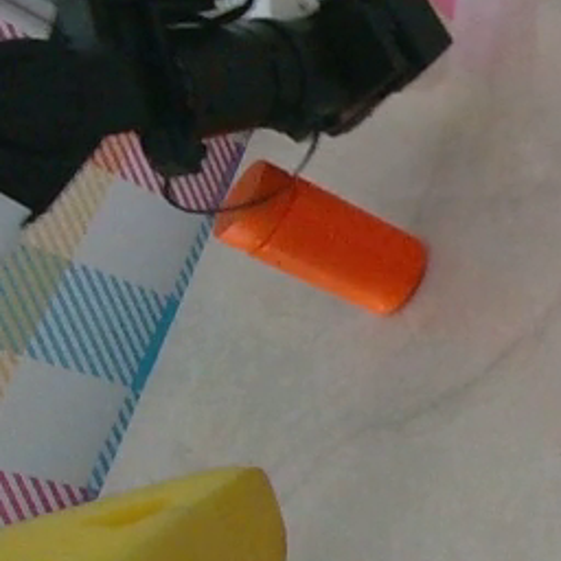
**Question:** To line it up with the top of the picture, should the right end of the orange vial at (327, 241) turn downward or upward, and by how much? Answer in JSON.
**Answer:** {"turn": "up", "degrees": 24}

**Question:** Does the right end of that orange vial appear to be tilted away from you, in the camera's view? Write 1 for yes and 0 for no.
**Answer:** 1

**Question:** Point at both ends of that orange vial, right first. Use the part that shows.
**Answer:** (419, 283) and (228, 197)

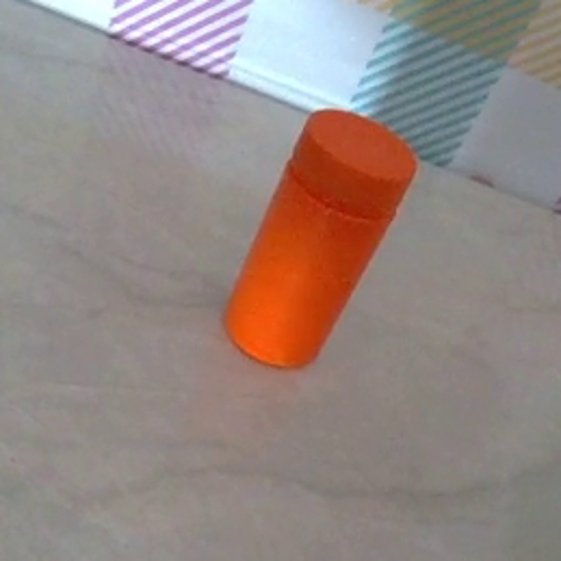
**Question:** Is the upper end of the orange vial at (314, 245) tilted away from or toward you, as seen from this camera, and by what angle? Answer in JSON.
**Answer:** {"direction": "toward", "degrees": 29}

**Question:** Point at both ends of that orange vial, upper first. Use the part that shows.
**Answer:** (374, 121) and (259, 359)

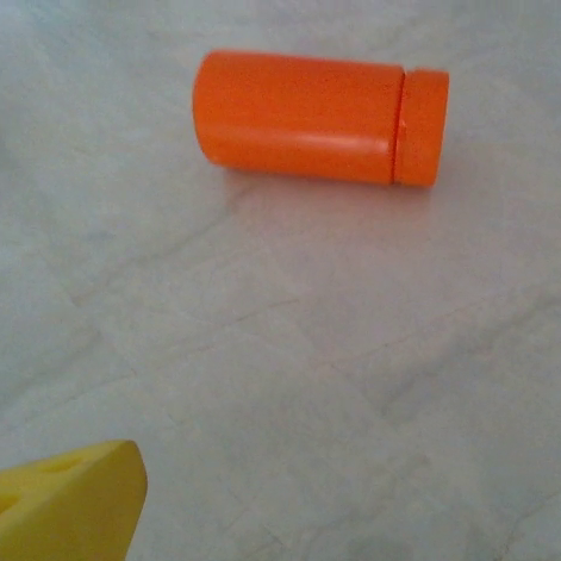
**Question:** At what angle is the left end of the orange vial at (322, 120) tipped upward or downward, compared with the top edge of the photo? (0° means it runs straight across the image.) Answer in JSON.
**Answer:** {"direction": "up", "degrees": 7}

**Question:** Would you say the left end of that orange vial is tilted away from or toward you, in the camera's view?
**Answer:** Away

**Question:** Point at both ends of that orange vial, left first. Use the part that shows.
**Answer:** (193, 103) and (443, 135)

